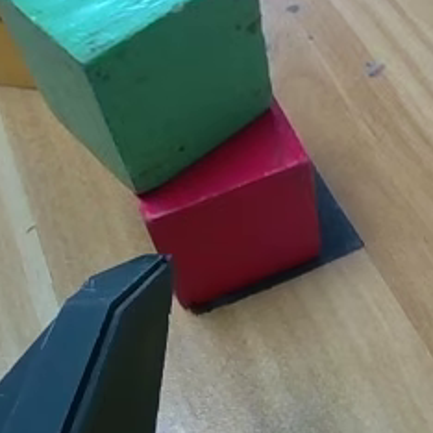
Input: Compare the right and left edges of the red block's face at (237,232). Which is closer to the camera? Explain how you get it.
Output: Normal (right, down, forward): [0.32, 0.69, -0.65]
Result: Left
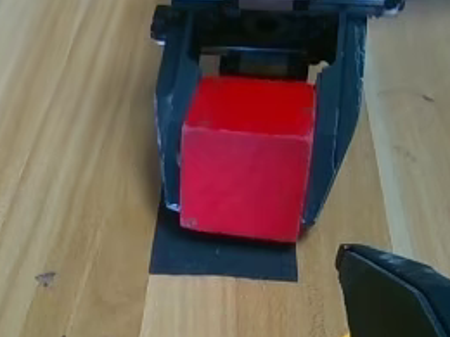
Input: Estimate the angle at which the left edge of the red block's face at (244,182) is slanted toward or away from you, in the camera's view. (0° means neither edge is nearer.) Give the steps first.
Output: Normal (right, down, forward): [-0.10, 0.48, -0.87]
Result: 5° away
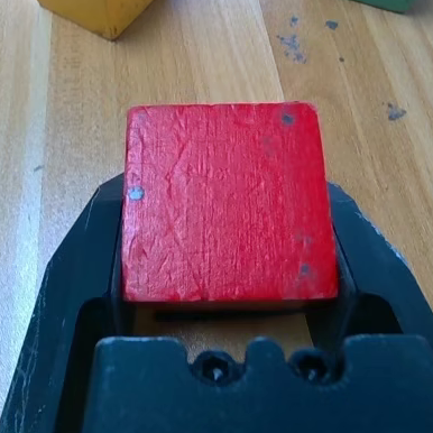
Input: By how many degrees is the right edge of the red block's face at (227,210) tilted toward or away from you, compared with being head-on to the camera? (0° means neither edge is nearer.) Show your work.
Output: Normal (right, down, forward): [0.04, -0.25, -0.97]
Result: 4° away
